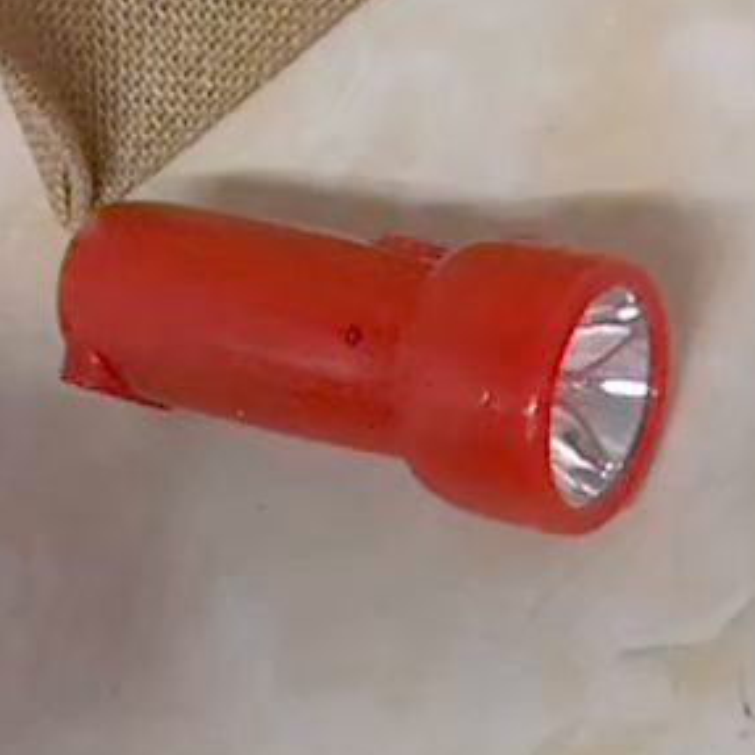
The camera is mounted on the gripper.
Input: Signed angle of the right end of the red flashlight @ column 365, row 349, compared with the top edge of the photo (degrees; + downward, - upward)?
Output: 14
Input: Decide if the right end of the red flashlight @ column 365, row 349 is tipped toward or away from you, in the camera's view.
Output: toward me
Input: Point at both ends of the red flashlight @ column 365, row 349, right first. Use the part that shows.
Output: column 663, row 422 and column 61, row 275
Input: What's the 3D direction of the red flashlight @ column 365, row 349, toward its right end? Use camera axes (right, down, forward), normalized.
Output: (0.78, 0.18, -0.60)
